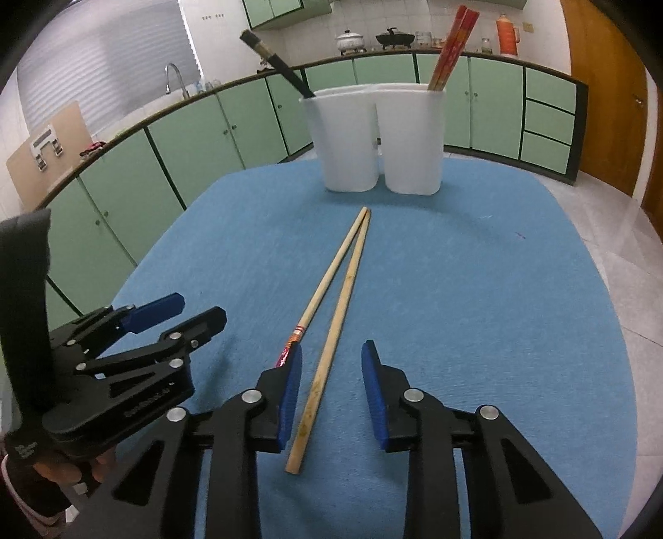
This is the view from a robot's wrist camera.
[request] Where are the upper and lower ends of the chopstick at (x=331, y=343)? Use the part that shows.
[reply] (x=369, y=210) and (x=290, y=473)
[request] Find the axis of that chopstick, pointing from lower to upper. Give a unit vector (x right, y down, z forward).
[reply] x=0.26, y=-0.71, z=0.65
